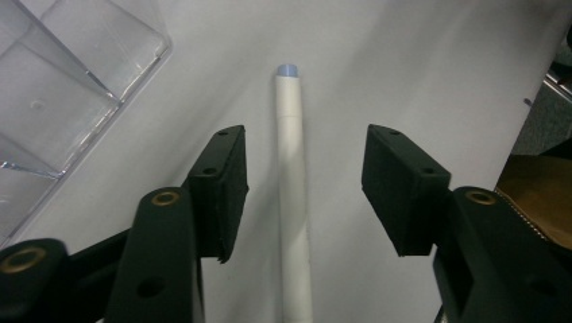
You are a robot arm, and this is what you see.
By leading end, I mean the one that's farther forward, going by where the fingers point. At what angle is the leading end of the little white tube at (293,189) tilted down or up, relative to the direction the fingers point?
65° up
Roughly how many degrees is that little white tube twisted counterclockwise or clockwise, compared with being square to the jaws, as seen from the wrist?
3° counterclockwise
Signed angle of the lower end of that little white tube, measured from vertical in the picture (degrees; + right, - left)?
3
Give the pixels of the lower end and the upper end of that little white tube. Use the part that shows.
(299,322) and (287,65)
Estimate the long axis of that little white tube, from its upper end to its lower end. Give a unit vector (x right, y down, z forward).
[0.04, 0.99, -0.13]
